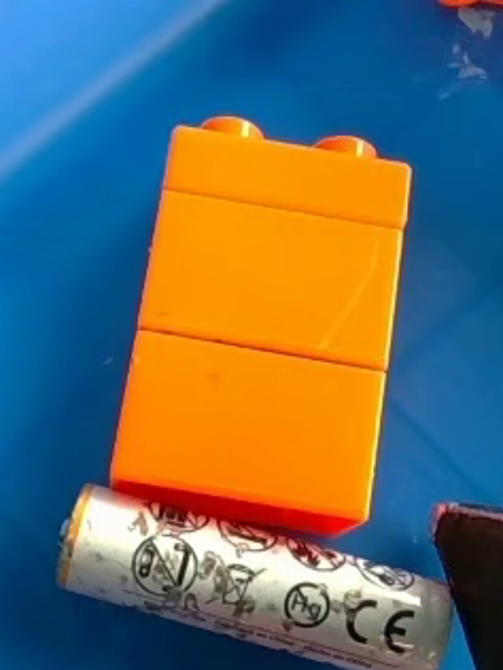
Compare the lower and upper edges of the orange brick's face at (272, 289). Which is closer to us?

The lower edge.

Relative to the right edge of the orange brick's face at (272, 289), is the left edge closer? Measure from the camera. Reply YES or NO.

YES

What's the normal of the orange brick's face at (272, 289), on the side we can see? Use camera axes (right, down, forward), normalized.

(0.14, -0.38, -0.92)

